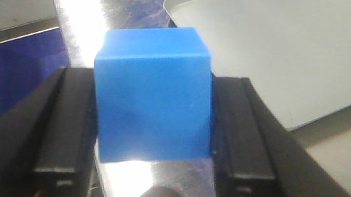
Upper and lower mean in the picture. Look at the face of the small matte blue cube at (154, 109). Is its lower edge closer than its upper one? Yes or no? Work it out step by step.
Normal (right, down, forward): x=0.07, y=0.43, z=-0.90
Result: no
